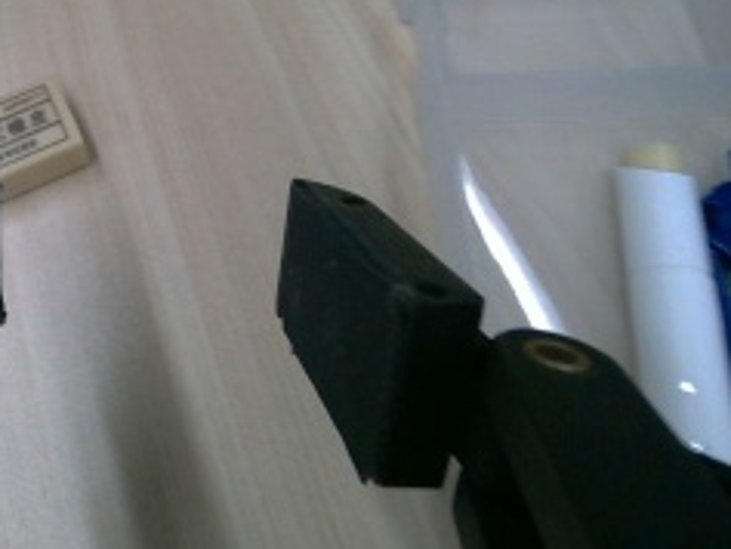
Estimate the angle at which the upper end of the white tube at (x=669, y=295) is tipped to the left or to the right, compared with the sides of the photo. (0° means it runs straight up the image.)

5 degrees left

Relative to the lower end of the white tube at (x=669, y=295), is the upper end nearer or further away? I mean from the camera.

Further away

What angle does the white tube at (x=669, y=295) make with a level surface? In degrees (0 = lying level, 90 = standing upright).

1 degree

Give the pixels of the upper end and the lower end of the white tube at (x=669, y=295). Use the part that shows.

(x=656, y=146) and (x=684, y=453)

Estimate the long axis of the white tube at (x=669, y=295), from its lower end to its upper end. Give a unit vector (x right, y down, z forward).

x=0.10, y=-0.95, z=0.31

